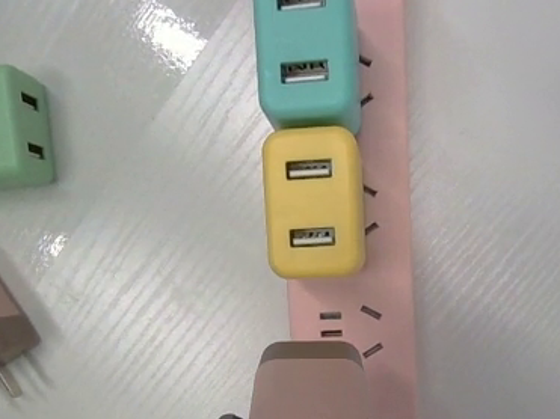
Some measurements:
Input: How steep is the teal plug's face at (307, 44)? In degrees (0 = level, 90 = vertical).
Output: 1°
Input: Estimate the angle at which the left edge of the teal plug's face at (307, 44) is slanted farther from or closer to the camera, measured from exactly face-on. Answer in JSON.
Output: {"direction": "farther", "degrees": 7}
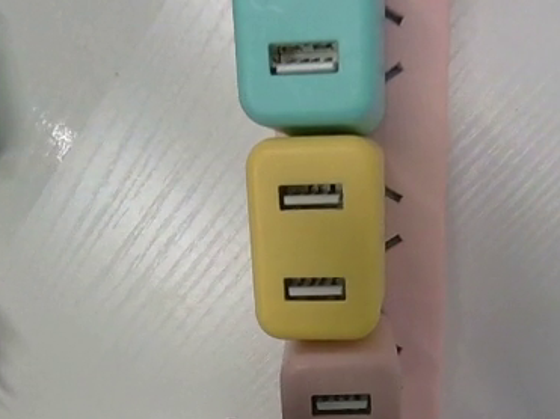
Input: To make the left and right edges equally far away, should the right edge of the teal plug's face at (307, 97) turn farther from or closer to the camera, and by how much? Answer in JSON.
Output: {"turn": "farther", "degrees": 8}
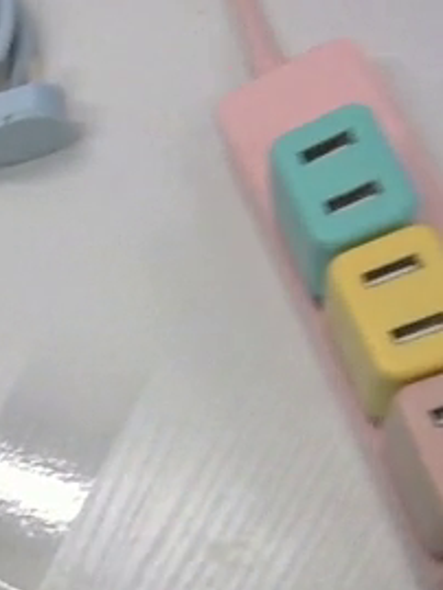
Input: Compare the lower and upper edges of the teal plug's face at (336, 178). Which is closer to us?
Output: lower
